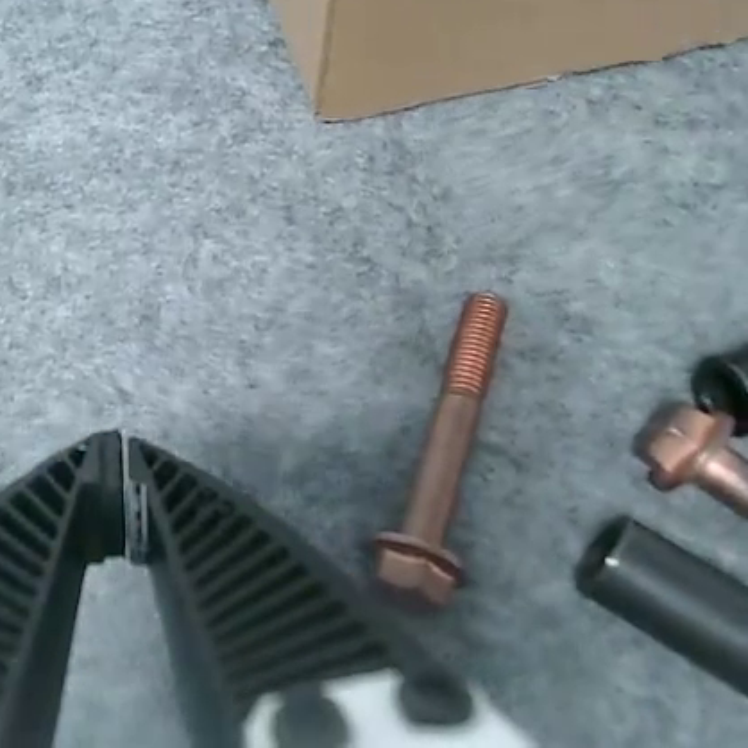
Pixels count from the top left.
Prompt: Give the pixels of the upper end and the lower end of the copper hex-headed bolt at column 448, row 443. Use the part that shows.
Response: column 488, row 293 and column 407, row 596

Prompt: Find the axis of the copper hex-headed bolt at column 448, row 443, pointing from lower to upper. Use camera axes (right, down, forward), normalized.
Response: x=0.27, y=-0.80, z=0.53

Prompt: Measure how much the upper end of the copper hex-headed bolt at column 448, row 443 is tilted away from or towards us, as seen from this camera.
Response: 30° away from us

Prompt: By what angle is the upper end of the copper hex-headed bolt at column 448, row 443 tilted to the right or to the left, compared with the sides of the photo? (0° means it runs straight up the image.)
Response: 15° to the right

